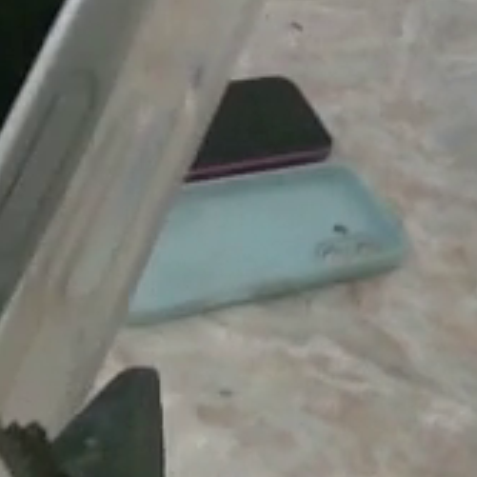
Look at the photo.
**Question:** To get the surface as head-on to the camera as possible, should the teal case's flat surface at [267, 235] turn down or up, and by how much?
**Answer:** turn it down by 47 deg

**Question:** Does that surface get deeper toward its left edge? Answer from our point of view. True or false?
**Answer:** false

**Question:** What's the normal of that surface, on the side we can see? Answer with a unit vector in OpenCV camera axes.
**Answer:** [0.14, -0.72, -0.68]

